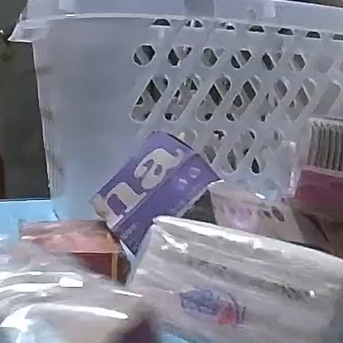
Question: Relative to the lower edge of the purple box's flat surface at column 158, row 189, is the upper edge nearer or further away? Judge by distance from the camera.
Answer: Further away.

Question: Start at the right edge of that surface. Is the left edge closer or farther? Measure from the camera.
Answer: Farther.

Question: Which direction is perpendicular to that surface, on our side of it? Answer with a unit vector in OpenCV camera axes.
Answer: (-0.44, -0.67, -0.59)

